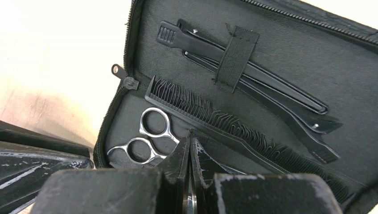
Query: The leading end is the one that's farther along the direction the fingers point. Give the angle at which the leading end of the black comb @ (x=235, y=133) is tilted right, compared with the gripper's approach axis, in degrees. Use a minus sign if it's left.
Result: -63
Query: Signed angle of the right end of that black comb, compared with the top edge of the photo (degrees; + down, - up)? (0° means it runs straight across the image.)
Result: 28
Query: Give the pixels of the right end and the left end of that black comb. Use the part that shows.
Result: (x=349, y=194) and (x=148, y=86)
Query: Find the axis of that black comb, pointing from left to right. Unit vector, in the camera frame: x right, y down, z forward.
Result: [0.87, 0.46, -0.18]
